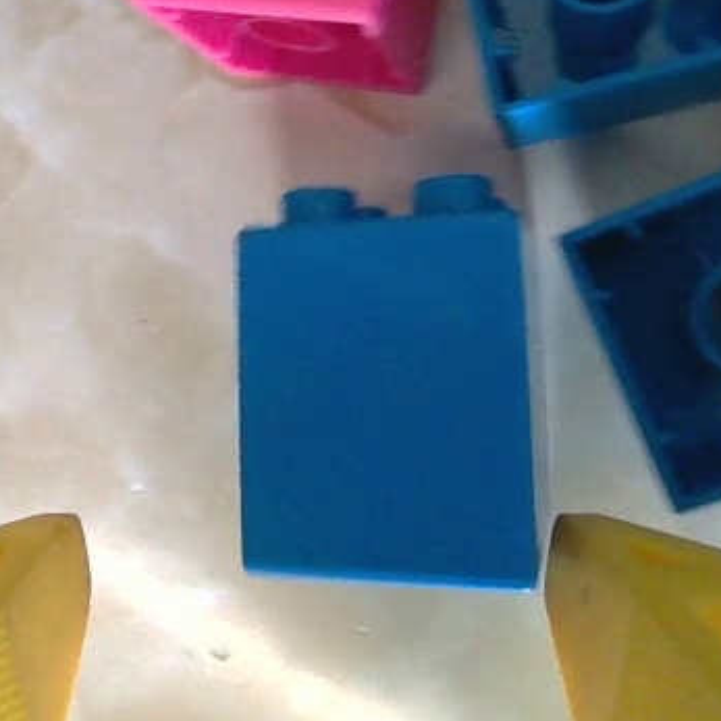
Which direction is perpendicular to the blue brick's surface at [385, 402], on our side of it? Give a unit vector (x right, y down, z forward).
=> (-0.29, 0.06, -0.96)
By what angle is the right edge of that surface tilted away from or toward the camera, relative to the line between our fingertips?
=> toward the camera by 20°
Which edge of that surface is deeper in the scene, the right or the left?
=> the left edge
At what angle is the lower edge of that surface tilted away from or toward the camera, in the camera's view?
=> away from the camera by 6°
